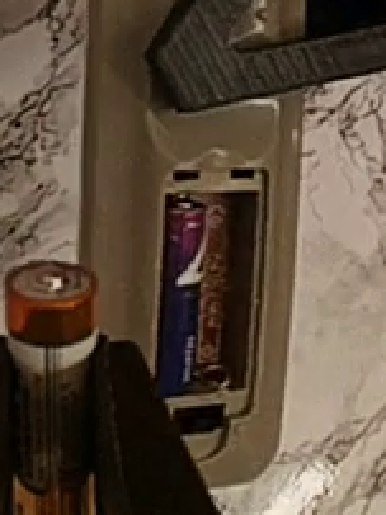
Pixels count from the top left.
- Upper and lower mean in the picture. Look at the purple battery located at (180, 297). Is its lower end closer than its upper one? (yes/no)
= no
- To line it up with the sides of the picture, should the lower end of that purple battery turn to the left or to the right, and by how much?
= turn it right by 4°
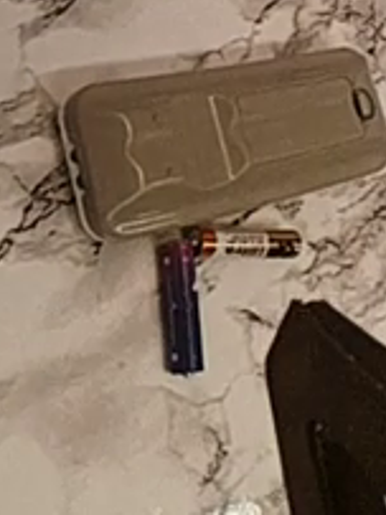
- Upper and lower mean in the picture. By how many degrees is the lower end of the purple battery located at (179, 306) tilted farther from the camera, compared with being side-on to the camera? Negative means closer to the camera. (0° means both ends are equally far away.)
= 0
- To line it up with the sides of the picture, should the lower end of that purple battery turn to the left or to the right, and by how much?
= turn it left by 4°
